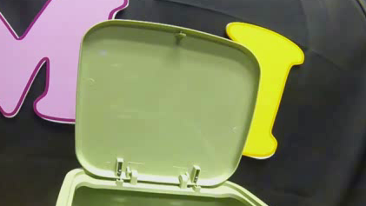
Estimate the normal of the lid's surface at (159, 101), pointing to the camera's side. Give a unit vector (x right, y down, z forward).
x=0.27, y=0.10, z=-0.96
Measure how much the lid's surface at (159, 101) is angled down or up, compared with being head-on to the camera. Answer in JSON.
{"direction": "down", "degrees": 5}
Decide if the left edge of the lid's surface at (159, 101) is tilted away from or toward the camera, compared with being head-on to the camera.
Toward.
